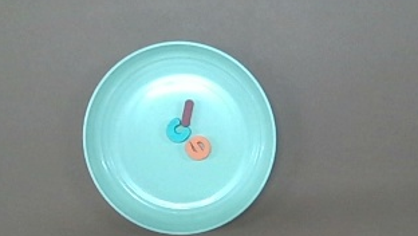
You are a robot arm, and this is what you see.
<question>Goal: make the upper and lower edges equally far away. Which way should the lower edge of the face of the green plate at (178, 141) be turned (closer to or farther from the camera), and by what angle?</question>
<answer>turn it 5° closer to the camera</answer>
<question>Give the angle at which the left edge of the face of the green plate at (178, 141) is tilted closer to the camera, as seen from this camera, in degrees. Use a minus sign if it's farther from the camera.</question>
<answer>-5</answer>
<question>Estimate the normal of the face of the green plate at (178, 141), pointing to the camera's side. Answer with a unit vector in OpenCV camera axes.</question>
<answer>(-0.02, 0.04, -1.00)</answer>
